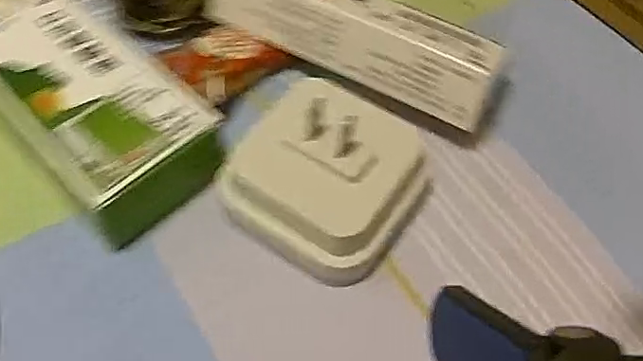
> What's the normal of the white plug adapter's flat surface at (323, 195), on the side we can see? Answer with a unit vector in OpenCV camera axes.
(0.07, -0.54, -0.84)
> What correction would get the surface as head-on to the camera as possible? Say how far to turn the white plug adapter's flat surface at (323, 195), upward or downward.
turn it 31° downward
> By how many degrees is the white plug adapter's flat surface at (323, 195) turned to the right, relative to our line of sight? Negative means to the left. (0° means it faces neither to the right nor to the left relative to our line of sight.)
5
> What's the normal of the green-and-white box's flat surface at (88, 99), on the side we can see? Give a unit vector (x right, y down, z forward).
(0.05, -0.57, -0.82)
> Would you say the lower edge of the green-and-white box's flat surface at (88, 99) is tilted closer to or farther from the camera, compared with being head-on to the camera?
closer to the camera
